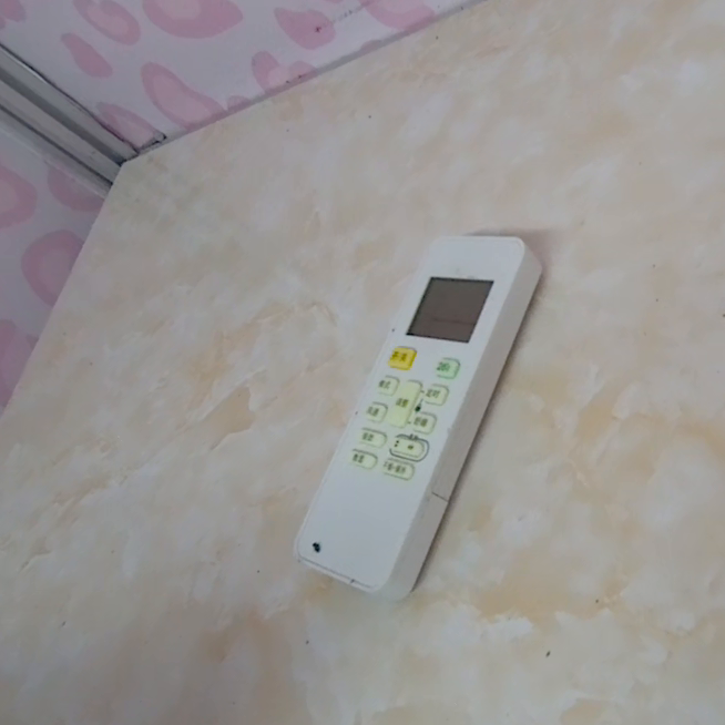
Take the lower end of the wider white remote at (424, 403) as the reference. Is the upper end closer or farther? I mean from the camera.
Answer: farther
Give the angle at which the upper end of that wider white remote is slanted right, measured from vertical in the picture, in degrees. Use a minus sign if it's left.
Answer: 23
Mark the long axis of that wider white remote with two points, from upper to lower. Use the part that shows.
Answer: (498, 228) and (348, 584)
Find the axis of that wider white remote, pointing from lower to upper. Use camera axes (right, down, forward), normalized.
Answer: (0.41, -0.88, 0.23)
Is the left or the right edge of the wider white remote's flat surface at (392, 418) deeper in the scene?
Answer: left
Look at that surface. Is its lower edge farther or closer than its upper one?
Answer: closer
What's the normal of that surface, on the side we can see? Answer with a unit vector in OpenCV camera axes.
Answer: (-0.69, -0.46, -0.56)
